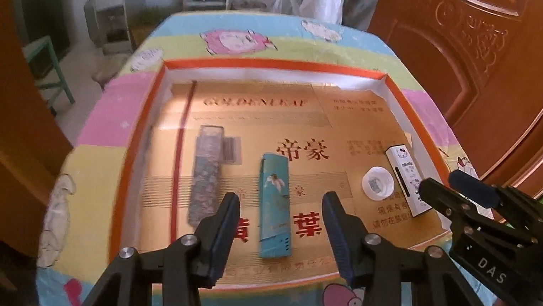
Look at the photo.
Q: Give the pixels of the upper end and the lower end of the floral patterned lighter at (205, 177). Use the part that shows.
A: (212, 125) and (201, 229)
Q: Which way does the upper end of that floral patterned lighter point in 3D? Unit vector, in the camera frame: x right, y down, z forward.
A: x=-0.03, y=-0.86, z=0.51
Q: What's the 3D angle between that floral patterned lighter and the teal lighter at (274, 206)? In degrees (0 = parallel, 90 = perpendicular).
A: 2°
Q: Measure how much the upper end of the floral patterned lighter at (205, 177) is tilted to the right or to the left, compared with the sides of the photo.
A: Right by 6°
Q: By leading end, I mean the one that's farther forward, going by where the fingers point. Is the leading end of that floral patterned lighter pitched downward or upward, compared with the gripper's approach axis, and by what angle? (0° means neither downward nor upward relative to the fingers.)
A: Up by 41°
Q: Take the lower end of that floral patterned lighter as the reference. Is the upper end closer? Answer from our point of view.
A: No
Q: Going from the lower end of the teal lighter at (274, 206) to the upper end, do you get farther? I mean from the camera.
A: Yes
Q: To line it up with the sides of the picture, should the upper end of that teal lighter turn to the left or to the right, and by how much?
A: Turn it right by 2°
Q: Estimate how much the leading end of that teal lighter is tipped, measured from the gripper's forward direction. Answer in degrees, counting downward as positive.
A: -39
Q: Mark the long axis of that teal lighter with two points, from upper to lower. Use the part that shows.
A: (273, 153) and (275, 258)
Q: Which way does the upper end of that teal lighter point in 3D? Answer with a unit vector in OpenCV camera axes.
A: x=-0.01, y=-0.85, z=0.53
